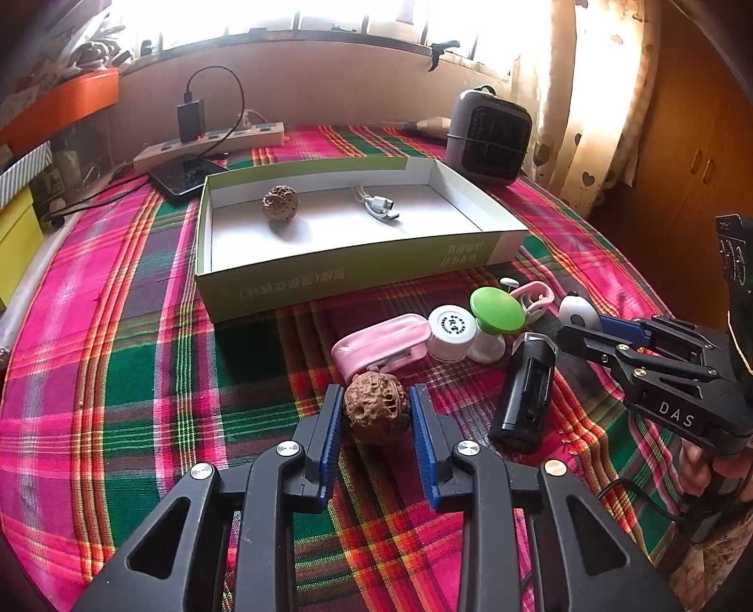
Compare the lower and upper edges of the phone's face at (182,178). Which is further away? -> Upper
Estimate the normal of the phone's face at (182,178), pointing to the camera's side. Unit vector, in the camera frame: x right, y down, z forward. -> x=0.15, y=-0.67, z=-0.73
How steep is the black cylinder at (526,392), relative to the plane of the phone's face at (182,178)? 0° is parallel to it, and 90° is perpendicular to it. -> 3 deg
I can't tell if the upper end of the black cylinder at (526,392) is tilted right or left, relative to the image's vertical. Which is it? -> Right
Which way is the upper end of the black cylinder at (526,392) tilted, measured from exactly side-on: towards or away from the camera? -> Away
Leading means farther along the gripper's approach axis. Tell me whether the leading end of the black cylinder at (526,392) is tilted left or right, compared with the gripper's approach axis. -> Right
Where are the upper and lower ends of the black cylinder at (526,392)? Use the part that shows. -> (536,333) and (511,450)
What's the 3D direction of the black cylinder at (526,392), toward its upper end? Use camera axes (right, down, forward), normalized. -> x=0.47, y=-0.63, z=0.62
